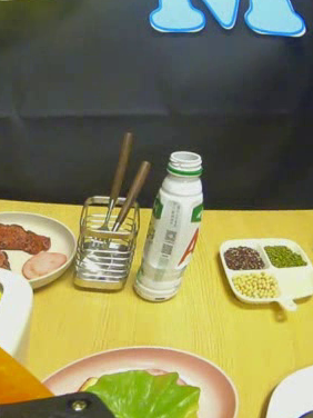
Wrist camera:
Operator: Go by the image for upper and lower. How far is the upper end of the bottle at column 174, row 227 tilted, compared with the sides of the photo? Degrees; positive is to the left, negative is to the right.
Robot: -14
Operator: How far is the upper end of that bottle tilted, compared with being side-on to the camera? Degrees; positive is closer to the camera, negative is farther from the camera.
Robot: 26
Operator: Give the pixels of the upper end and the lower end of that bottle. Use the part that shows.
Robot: column 188, row 152 and column 151, row 301
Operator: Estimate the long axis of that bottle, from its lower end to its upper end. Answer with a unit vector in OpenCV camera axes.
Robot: [0.15, -0.91, -0.38]
